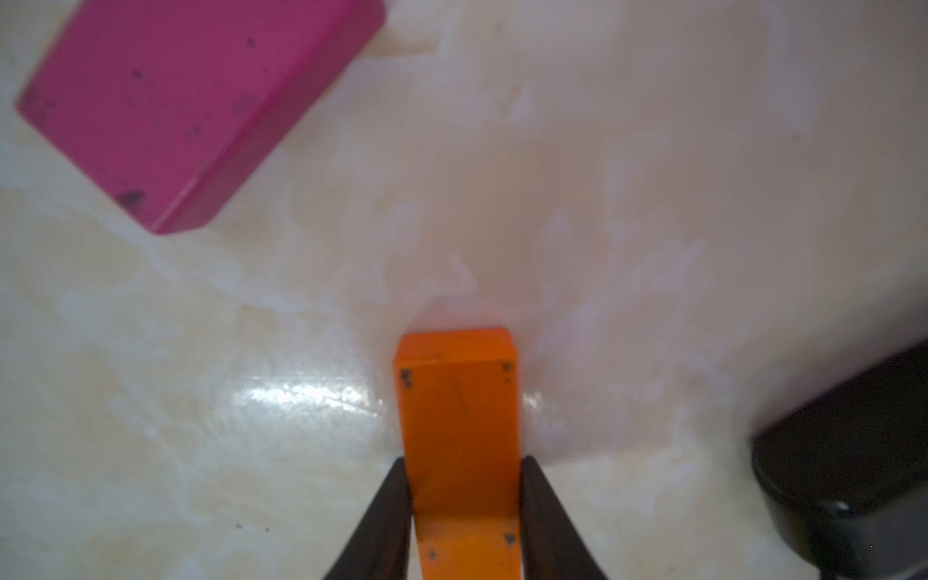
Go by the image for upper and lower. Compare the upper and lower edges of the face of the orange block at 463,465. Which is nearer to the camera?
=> the upper edge
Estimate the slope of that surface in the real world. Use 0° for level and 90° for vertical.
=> 3°
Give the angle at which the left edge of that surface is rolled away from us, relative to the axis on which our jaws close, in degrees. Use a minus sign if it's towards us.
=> -2
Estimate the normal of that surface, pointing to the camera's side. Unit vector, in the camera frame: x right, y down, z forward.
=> x=0.04, y=0.26, z=-0.96
